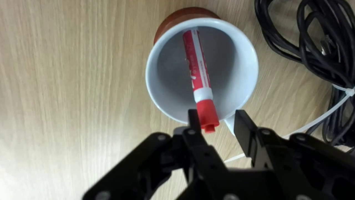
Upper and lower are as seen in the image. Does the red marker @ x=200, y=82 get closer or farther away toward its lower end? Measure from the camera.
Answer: closer
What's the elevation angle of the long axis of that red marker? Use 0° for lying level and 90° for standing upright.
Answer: 49 degrees
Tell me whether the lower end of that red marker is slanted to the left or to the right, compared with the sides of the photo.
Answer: to the right
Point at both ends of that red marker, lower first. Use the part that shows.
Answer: x=211, y=132 and x=189, y=29
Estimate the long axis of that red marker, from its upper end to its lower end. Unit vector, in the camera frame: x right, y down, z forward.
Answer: (0.15, 0.92, -0.35)
